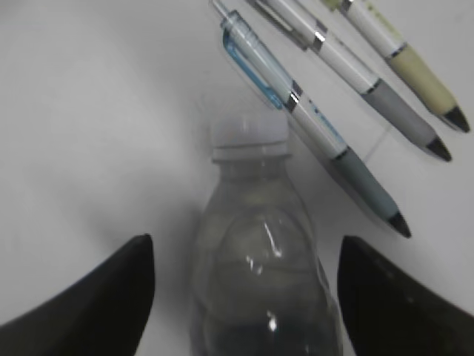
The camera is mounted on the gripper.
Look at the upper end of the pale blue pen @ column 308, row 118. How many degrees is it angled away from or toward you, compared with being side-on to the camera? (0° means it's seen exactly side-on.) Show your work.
Ends: upper column 208, row 2; lower column 410, row 236
Axis, lower to upper (right, down, forward): (-0.67, -0.74, -0.11)
Result: toward by 8 degrees
